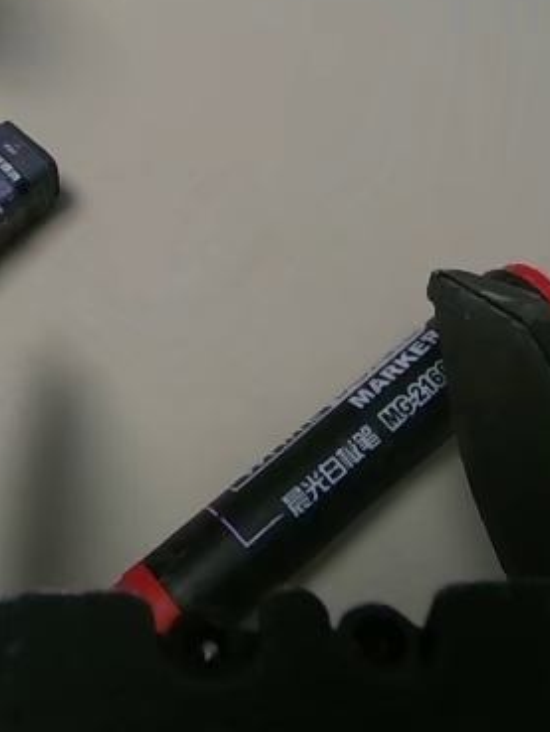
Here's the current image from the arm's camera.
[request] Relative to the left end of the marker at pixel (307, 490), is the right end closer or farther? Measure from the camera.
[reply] farther
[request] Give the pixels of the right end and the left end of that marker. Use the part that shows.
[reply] (464, 353) and (146, 627)
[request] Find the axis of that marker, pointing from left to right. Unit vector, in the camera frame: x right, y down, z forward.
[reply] [0.73, -0.58, 0.36]
